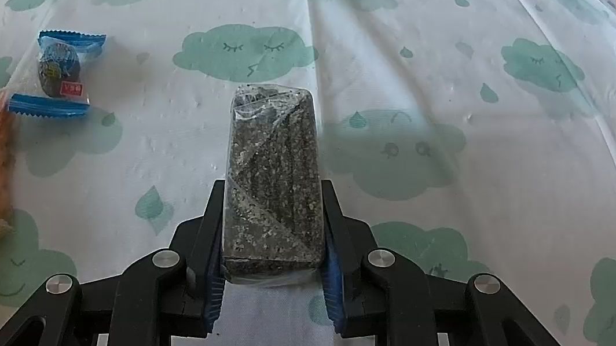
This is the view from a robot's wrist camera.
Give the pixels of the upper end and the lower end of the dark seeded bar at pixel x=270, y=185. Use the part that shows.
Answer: x=273, y=85 and x=266, y=284
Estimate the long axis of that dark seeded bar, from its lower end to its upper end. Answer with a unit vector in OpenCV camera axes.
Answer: (-0.02, -0.89, 0.45)
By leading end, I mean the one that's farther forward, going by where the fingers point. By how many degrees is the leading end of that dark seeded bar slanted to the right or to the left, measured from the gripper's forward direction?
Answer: 2° right
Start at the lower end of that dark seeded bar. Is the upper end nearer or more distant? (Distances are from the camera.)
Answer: More distant
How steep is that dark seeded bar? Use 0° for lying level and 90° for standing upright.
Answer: 1°
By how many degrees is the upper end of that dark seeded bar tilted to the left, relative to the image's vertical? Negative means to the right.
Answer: -2
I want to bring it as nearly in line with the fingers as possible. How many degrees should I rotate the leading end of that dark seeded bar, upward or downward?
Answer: Turn it 36° down
